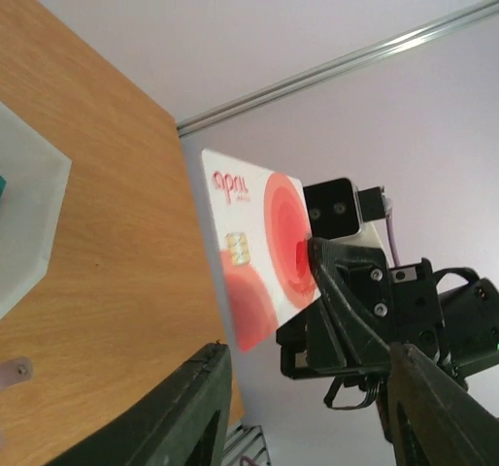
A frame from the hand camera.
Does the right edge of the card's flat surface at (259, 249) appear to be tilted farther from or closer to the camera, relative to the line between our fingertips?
Farther
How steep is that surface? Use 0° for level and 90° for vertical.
11 deg
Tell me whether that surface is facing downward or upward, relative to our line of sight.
Up
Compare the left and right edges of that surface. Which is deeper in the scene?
Right
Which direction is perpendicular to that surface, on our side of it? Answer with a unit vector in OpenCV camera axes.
x=0.89, y=-0.18, z=-0.41
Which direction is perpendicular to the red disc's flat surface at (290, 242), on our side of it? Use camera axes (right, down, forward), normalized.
x=0.89, y=-0.18, z=-0.41
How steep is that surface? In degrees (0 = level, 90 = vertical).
11 deg
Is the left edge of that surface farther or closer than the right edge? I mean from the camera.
Closer
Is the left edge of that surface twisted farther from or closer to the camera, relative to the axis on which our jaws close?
Closer
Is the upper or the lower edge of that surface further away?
Upper
